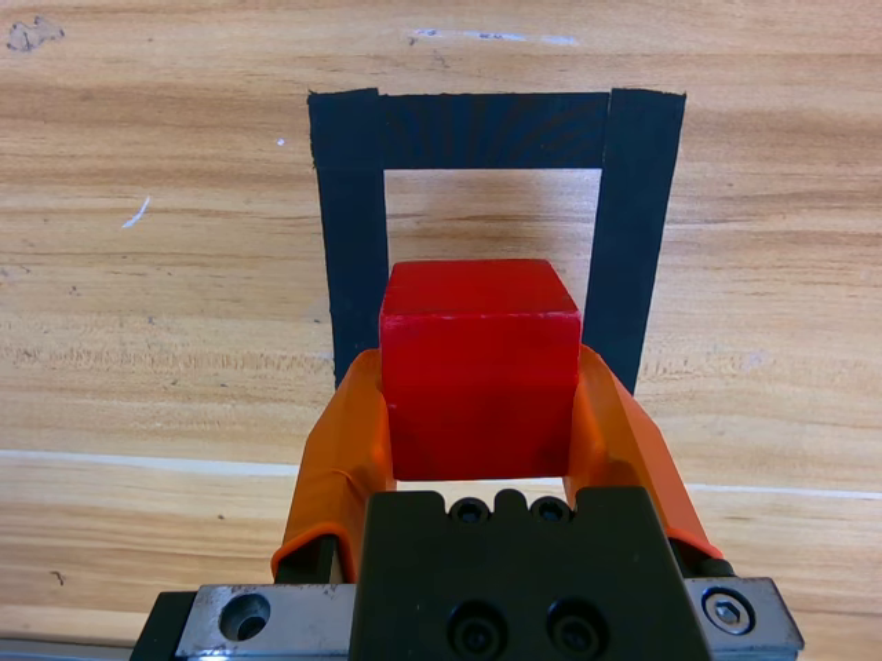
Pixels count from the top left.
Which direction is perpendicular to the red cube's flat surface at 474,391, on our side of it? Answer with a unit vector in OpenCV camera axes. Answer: x=-0.02, y=0.43, z=-0.90
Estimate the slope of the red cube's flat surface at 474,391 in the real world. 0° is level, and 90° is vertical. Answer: 4 degrees.
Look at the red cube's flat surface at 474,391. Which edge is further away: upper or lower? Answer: The lower edge.
